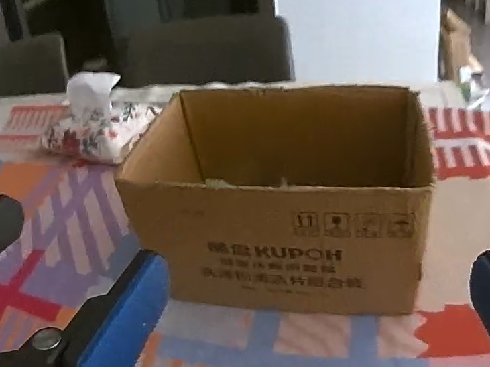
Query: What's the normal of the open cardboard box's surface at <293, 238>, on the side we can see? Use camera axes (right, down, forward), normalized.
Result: [-0.25, 0.65, -0.72]
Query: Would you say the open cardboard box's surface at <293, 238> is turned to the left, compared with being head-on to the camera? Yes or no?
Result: yes
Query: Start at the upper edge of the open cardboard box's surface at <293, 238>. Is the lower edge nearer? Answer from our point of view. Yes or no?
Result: no
